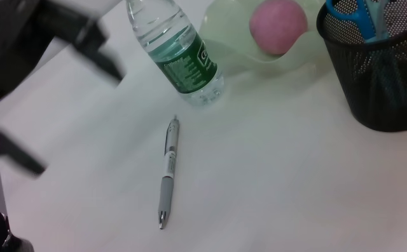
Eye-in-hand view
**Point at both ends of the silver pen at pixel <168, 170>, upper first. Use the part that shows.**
<175, 115> and <162, 228>

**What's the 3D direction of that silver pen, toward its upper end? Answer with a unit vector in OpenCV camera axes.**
x=0.03, y=-0.74, z=0.67

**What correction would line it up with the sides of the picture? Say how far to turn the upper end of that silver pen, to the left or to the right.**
Turn it 6 degrees left

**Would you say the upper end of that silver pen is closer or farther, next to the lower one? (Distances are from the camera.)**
Farther

